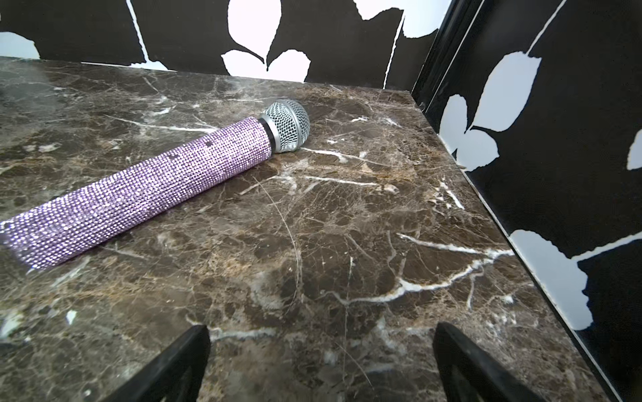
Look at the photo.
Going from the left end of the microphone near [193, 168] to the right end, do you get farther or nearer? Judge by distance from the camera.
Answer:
farther
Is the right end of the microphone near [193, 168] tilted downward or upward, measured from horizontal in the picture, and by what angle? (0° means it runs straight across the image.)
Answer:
up by 26°
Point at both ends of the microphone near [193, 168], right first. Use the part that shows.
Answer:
[307, 113] and [15, 256]
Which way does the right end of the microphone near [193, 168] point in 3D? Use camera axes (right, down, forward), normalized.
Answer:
x=0.73, y=-0.50, z=0.47
